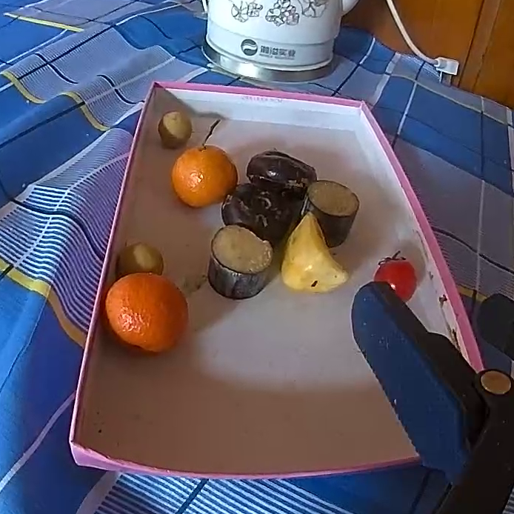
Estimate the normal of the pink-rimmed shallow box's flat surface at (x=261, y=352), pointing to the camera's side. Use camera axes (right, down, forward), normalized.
[0.18, -0.66, -0.73]
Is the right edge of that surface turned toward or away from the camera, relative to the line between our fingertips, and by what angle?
2 degrees away
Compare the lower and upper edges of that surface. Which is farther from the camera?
upper
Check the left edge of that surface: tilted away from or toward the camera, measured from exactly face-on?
toward
